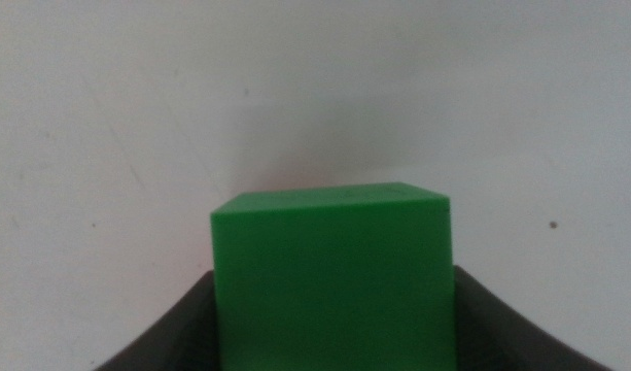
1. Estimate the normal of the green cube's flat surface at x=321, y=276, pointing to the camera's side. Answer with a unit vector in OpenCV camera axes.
x=0.07, y=-0.04, z=-1.00
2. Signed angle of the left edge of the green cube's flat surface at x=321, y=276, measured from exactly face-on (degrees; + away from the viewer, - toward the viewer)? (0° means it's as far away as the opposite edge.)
-5
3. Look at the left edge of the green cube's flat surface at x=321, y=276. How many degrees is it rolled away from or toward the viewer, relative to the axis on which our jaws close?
toward by 5 degrees
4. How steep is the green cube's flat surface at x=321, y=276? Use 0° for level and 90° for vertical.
2 degrees
